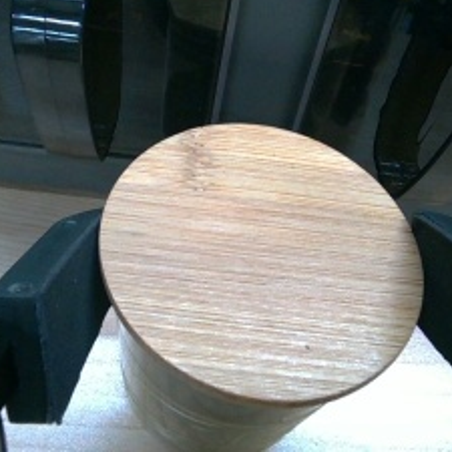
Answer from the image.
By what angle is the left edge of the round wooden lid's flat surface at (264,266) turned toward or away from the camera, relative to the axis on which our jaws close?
8° toward

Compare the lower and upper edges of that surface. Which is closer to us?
Lower

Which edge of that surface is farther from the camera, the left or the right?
Right

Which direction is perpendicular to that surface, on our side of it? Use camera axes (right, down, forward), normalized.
(0.15, -0.59, -0.79)

